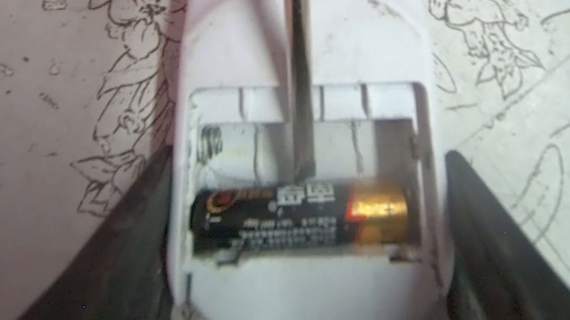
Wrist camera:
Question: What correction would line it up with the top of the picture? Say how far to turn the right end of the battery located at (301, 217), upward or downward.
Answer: Turn it downward by 3°

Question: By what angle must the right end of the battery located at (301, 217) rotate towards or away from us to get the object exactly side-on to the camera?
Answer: Turn it towards us by 4°

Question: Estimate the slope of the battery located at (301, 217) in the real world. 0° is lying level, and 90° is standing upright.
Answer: 5°

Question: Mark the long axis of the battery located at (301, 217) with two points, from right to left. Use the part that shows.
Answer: (409, 211) and (190, 223)

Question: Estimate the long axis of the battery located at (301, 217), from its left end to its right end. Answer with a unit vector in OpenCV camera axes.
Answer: (1.00, -0.02, 0.04)

